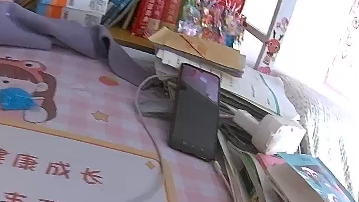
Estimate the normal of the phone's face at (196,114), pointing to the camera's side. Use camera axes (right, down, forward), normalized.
(0.35, -0.53, -0.77)

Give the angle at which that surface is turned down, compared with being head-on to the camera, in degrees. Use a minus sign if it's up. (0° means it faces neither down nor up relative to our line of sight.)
-33

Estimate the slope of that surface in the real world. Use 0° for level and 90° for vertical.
30°.

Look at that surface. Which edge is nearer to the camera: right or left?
Left.

